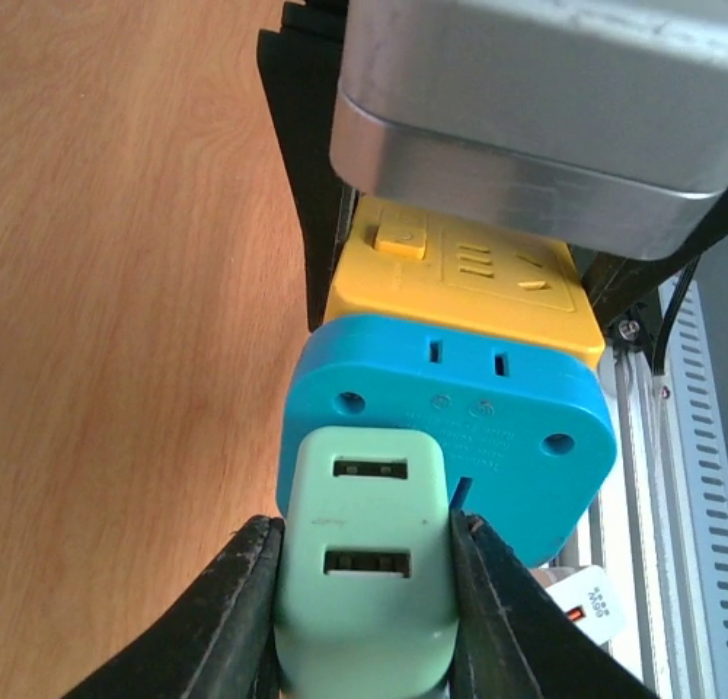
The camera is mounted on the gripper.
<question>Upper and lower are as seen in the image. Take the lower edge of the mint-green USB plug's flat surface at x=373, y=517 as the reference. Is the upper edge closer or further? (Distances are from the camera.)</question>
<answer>further</answer>
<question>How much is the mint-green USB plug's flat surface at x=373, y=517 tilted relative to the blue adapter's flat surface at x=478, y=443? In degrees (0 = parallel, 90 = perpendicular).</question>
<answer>84°</answer>
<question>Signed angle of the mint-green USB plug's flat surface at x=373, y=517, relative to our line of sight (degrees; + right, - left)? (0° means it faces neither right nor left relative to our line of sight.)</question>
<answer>4</answer>
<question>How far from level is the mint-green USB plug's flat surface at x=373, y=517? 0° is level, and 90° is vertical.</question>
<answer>31°</answer>
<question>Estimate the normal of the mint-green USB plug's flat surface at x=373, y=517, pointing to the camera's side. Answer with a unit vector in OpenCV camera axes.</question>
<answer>(0.04, -0.76, -0.65)</answer>
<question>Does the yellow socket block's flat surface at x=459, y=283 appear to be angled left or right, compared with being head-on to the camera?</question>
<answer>right</answer>
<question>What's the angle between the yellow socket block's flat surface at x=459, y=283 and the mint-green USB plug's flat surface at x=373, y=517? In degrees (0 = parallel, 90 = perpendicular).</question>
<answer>7°</answer>
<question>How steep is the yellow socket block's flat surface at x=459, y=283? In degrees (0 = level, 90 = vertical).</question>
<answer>27°</answer>
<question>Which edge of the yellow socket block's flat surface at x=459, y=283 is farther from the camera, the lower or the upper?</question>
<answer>the upper edge</answer>
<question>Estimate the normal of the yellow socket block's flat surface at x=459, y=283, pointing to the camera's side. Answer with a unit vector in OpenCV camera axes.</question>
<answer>(0.17, -0.74, -0.64)</answer>
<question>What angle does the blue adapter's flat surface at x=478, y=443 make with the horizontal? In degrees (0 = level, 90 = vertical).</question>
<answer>62°</answer>
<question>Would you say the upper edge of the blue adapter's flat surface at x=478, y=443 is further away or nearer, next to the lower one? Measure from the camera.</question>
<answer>nearer</answer>
